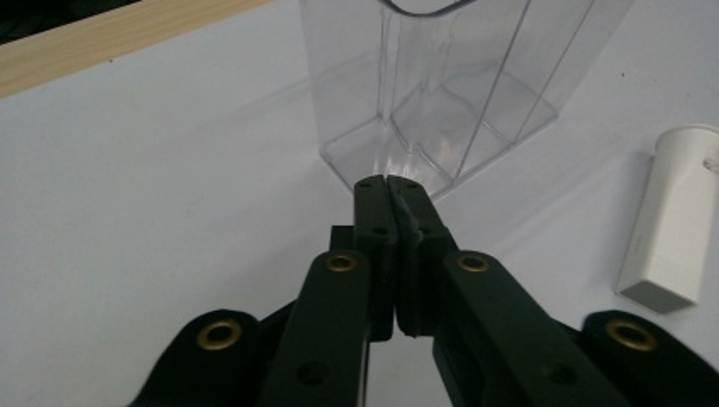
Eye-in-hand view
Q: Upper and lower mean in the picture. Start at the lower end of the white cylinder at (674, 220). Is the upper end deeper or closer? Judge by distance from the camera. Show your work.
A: Ends: upper (696, 126); lower (654, 311)
Axis, lower to upper (right, down, forward): (0.52, -0.76, 0.40)
Result: Deeper.
